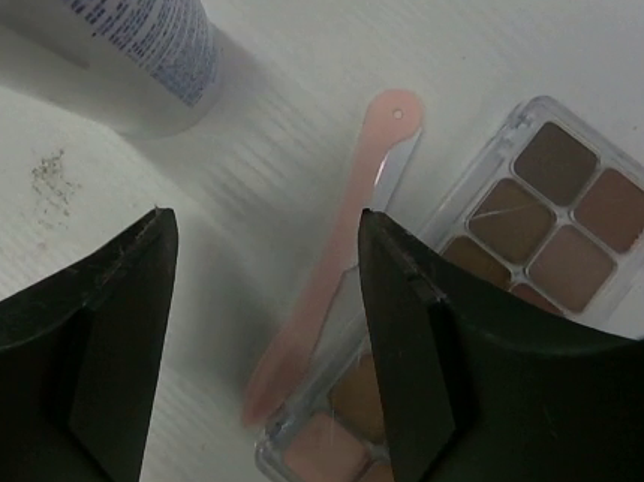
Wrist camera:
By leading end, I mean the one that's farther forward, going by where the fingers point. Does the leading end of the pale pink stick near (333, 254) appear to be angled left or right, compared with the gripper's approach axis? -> Right.
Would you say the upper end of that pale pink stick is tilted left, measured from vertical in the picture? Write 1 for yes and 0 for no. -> 0
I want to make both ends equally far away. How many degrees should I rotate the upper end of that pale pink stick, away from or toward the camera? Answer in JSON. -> {"turn": "away", "degrees": 4}
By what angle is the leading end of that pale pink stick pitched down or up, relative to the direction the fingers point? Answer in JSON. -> {"direction": "up", "degrees": 36}
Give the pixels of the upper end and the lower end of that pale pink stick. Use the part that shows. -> (401, 89) and (258, 431)
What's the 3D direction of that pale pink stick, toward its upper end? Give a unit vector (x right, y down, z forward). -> (0.39, -0.92, -0.04)
